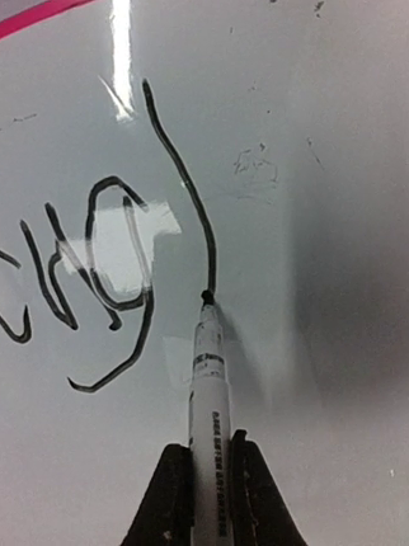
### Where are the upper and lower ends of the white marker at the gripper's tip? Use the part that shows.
(x=209, y=292) and (x=209, y=545)

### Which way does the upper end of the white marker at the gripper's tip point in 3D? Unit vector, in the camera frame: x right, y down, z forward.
[0.01, -0.45, 0.89]

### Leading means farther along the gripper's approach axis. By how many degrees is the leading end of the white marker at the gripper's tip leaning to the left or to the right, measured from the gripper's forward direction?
0°

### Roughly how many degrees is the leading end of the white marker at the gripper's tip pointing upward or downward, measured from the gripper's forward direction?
4° downward

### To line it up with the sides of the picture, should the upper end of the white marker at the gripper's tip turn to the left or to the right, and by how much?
0°

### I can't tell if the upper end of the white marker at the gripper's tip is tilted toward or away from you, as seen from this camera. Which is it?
away from me

